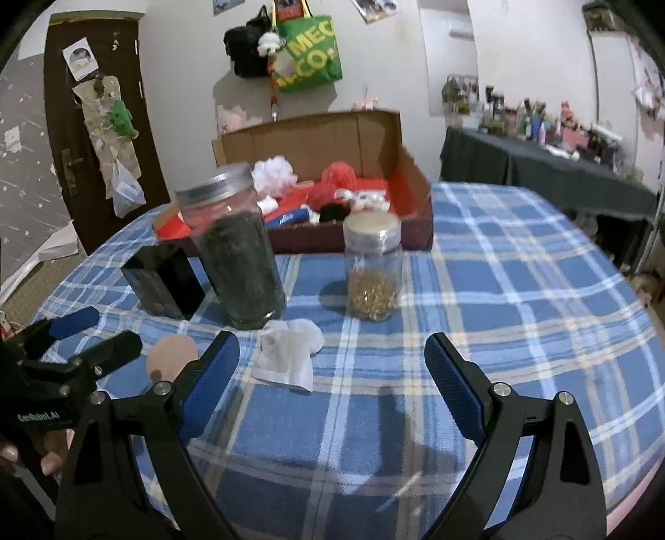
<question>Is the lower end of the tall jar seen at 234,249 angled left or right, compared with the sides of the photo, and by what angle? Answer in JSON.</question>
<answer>{"direction": "right", "degrees": 18}</answer>
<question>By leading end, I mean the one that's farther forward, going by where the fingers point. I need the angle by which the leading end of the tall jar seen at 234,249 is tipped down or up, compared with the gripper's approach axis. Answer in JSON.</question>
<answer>{"direction": "down", "degrees": 70}</answer>
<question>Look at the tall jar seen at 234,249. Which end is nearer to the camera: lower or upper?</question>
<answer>Upper</answer>
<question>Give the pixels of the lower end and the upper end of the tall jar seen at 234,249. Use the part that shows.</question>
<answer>263,326 and 211,169</answer>
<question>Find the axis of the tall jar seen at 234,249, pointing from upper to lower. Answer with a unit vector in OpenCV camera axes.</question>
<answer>(0.10, 0.80, 0.59)</answer>
